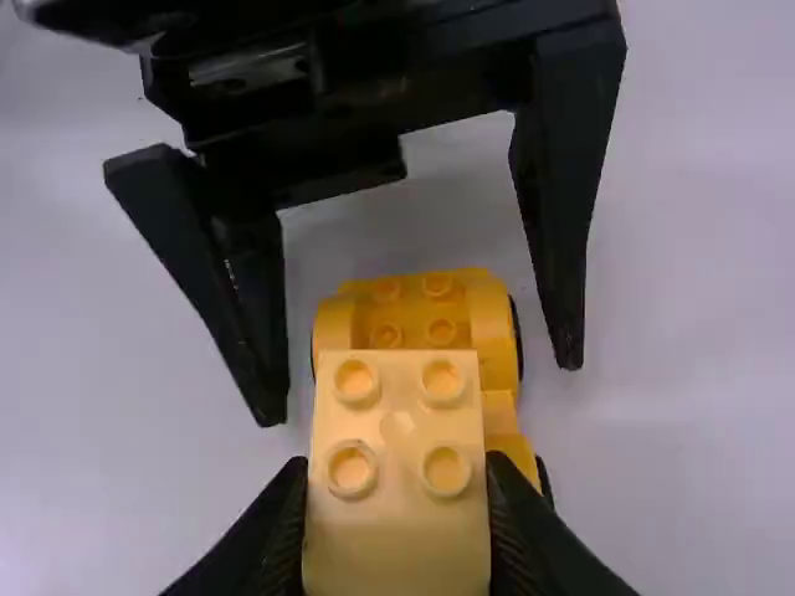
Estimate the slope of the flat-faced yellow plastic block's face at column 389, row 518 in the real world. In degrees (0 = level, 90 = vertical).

12 deg

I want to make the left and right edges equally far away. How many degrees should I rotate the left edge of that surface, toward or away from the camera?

Turn it 1 deg toward the camera

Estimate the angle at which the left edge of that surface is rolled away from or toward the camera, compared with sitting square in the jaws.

1 deg toward

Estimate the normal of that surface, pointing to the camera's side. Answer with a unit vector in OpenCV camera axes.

x=0.00, y=-0.41, z=-0.91

